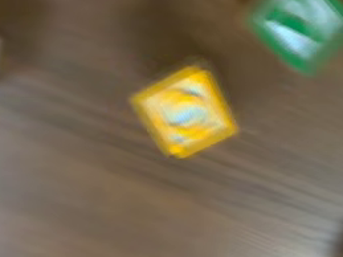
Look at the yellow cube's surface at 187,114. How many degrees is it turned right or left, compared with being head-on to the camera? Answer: 2 degrees right
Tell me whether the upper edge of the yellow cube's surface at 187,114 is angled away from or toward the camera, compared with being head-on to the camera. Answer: Toward
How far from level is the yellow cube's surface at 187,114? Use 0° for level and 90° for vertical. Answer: 6 degrees
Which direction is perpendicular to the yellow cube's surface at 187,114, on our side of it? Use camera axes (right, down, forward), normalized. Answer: (0.00, 0.34, -0.94)
